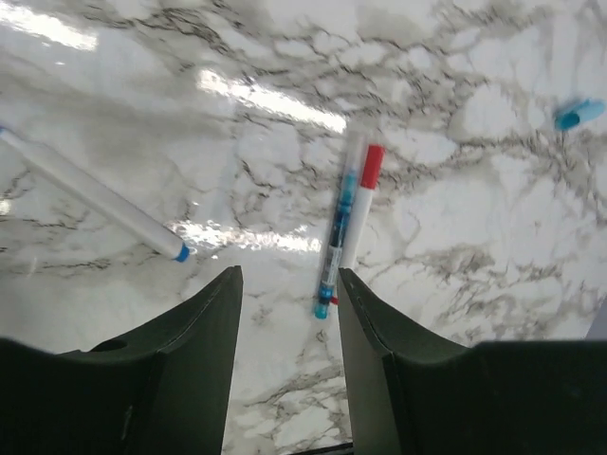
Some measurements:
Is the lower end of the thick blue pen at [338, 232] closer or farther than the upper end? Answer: Farther
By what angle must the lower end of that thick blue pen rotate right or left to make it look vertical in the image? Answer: Turn it 13 deg right
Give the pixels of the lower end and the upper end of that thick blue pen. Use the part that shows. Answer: [319, 318] and [357, 146]
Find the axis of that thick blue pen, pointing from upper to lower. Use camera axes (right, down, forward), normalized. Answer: [-0.18, 0.95, 0.26]
